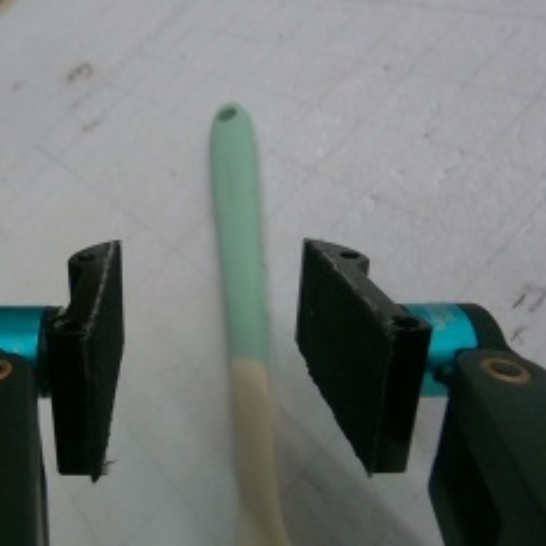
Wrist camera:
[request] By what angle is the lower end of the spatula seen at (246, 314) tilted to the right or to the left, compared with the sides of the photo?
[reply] Right by 3°.
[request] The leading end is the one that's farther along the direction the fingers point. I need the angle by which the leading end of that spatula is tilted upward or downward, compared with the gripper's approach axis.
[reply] Up by 37°.
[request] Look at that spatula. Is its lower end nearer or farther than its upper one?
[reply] Nearer.
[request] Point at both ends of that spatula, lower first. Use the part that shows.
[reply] (259, 545) and (233, 104)
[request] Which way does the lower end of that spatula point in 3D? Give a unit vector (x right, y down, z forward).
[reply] (0.08, 0.83, -0.55)
